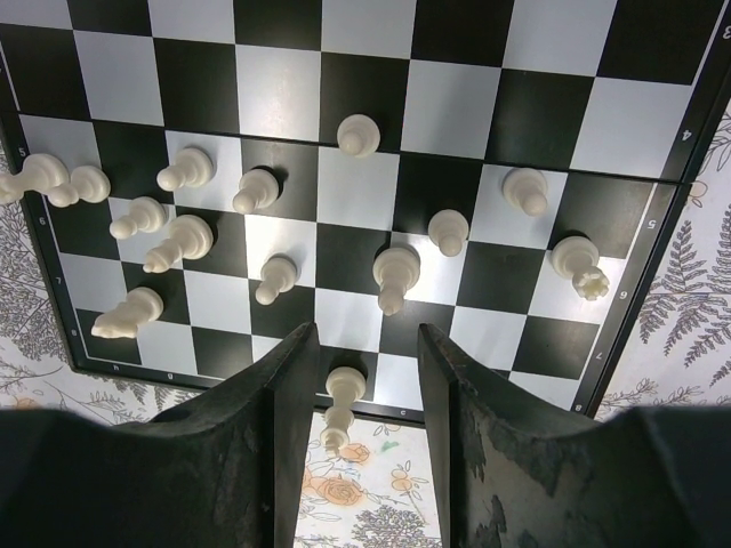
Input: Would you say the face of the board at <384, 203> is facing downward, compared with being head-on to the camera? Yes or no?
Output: Yes
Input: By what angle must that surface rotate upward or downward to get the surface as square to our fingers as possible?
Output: Turn it downward by 22 degrees
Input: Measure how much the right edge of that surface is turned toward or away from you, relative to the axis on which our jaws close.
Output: Toward me by 7 degrees
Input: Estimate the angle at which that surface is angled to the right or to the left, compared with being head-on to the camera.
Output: To the left by 6 degrees
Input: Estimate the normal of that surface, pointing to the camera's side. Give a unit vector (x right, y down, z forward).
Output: [-0.14, 0.45, -0.88]
